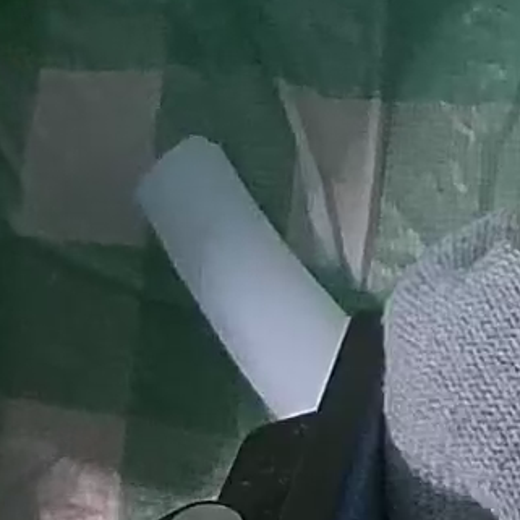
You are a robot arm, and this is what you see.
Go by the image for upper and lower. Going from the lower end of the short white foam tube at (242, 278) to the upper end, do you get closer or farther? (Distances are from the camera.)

farther

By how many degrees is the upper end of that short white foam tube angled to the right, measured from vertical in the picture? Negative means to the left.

-31

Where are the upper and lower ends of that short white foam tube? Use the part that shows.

(167, 148) and (322, 404)

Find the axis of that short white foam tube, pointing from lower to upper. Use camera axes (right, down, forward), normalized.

[-0.44, -0.71, 0.55]

